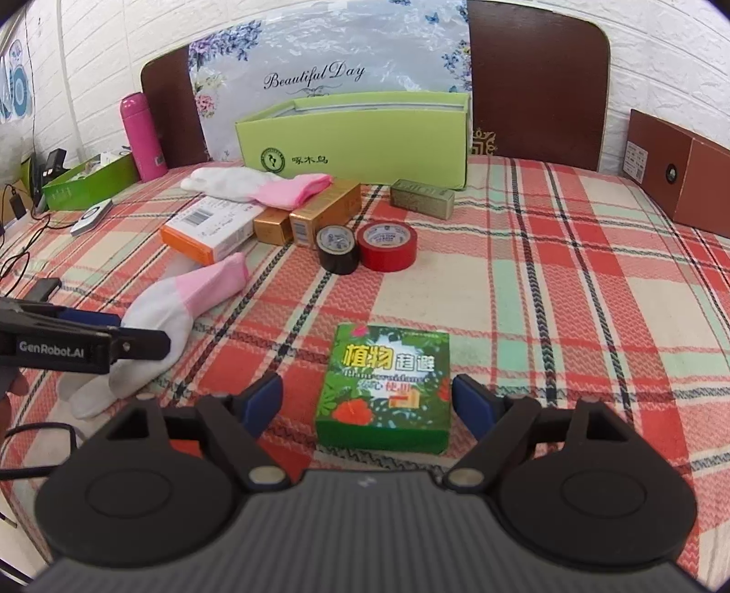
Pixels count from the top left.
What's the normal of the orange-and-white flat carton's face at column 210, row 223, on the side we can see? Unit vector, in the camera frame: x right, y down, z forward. (0.18, -0.69, -0.70)
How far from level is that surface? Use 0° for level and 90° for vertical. 16°
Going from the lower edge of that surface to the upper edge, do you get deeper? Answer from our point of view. yep
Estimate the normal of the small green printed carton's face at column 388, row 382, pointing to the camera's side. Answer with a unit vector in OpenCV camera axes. (-0.05, -0.72, -0.69)
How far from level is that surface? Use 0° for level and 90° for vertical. 3°
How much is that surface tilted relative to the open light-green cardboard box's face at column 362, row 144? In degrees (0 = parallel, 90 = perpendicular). 90°
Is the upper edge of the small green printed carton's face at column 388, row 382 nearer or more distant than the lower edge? more distant
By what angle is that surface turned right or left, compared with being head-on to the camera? 0°
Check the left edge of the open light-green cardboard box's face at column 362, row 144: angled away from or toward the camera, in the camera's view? away
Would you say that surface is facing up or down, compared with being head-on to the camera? down
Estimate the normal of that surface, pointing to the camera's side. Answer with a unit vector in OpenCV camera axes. (-0.29, 0.67, -0.68)
